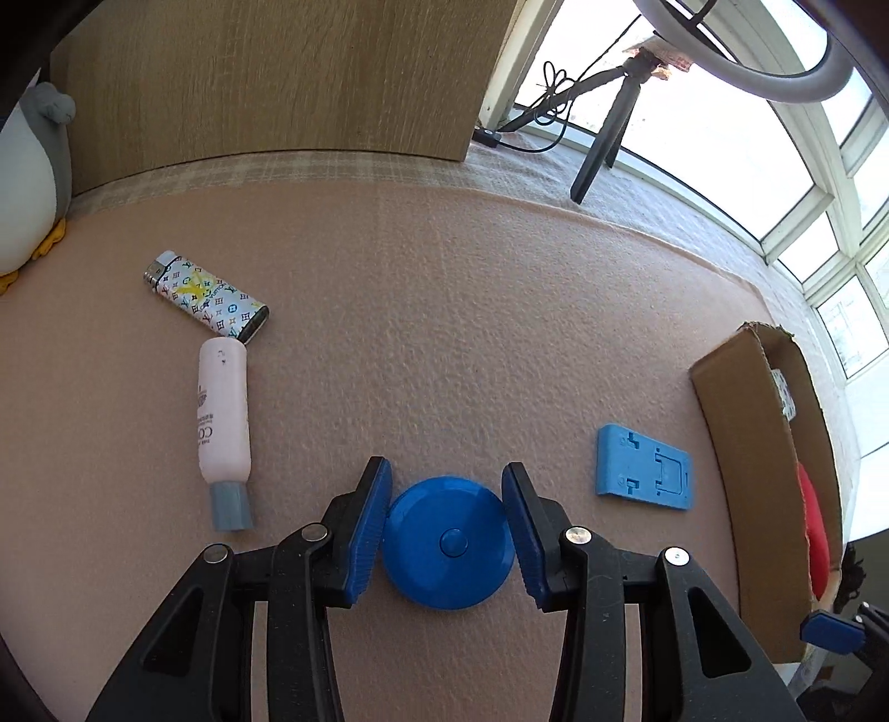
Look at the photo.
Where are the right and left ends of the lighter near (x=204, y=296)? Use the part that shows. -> (x=260, y=329) and (x=150, y=262)
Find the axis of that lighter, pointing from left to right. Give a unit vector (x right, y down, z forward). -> x=0.89, y=0.46, z=0.02
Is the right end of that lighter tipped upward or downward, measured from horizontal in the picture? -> downward
